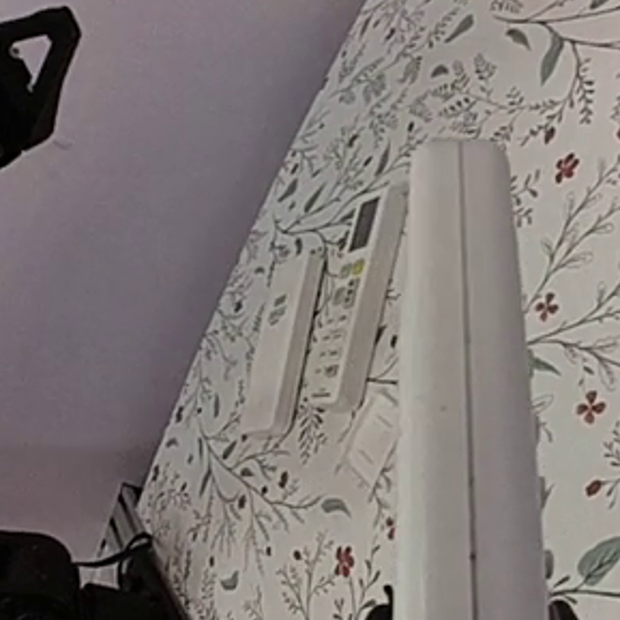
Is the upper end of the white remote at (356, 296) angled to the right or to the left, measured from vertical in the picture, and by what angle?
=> right by 15 deg
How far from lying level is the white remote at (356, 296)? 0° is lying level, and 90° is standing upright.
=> 0 deg
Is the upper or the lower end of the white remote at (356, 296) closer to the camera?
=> lower
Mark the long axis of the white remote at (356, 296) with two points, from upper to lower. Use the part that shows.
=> (387, 184) and (326, 409)
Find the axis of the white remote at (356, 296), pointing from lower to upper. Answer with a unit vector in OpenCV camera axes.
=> (0.27, -0.93, 0.25)
